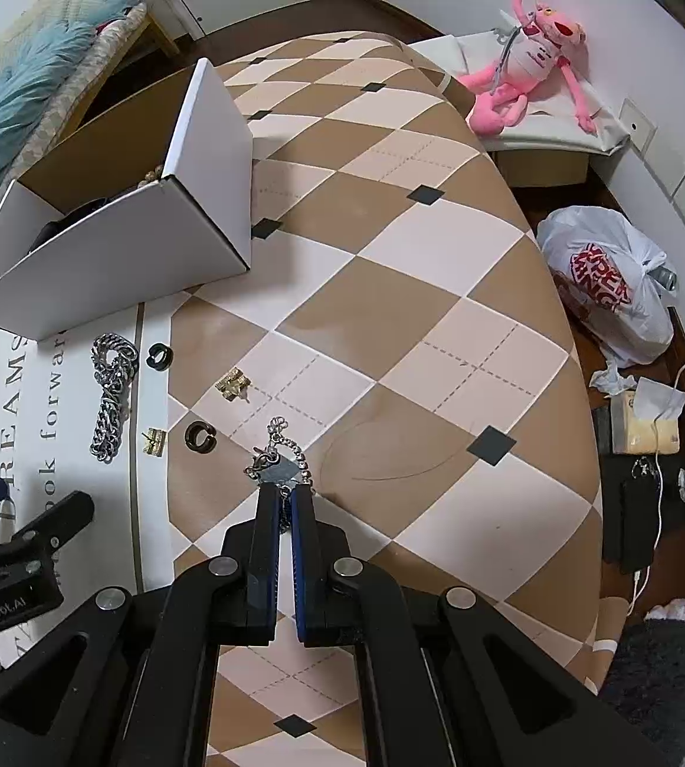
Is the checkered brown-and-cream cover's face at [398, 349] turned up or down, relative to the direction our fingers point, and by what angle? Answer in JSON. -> {"direction": "up", "degrees": 28}
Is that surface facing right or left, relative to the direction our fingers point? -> left
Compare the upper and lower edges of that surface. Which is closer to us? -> the lower edge
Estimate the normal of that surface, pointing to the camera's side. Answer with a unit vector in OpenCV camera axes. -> x=-0.18, y=-0.25, z=-0.95
